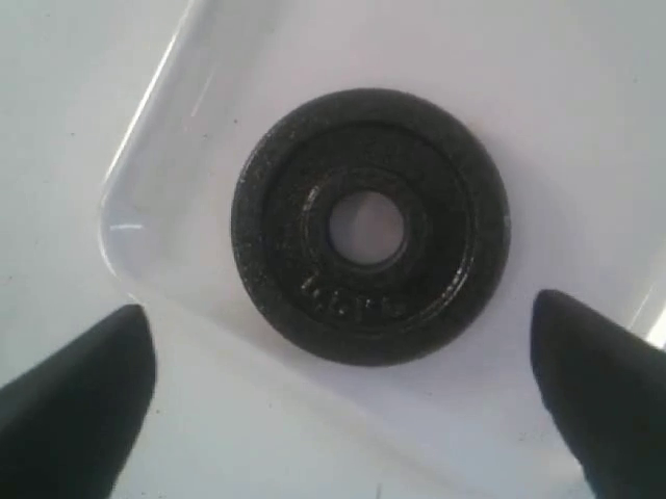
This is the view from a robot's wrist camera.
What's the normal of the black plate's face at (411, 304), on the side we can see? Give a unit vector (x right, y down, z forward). [-0.03, 0.01, -1.00]
